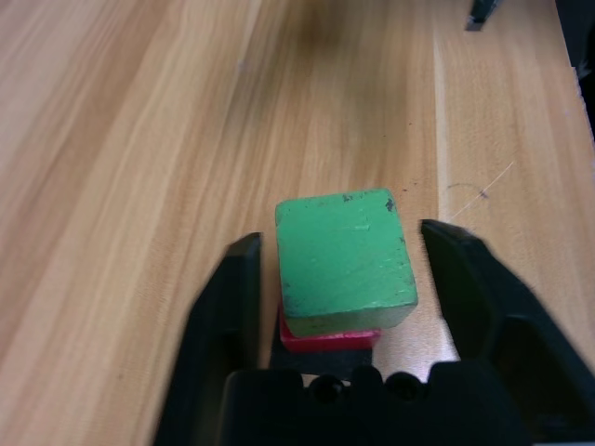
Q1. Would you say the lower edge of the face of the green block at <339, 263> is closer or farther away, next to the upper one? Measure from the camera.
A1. Closer

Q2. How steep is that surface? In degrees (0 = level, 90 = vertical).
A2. 2 degrees

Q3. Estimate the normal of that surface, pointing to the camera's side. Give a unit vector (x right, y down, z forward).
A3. (-0.06, -0.42, -0.91)

